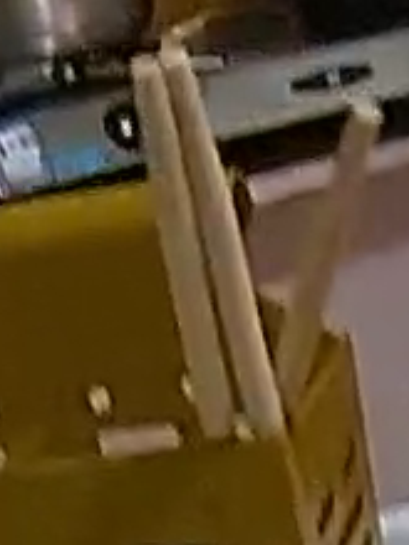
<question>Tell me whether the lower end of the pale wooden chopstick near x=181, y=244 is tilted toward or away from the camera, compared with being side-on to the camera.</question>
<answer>Away.</answer>
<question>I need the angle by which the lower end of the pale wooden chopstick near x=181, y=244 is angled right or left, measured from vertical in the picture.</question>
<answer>10 degrees right.</answer>
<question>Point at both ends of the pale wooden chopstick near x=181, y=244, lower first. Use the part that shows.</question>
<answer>x=217, y=438 and x=147, y=50</answer>
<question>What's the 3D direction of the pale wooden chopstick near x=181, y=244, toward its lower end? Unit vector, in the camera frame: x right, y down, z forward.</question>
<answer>x=0.14, y=0.79, z=0.60</answer>
